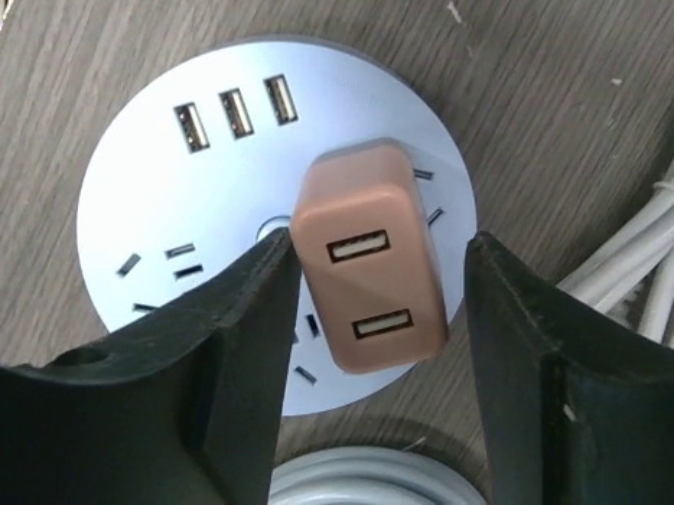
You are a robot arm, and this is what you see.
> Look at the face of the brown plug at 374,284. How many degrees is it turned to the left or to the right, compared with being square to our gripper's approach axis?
Right by 1°.
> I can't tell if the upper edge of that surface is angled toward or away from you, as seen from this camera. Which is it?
Toward.
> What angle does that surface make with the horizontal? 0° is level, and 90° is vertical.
6°.
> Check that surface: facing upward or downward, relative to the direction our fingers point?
Up.
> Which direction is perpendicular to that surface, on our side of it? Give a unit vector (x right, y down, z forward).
(-0.06, 0.36, -0.93)
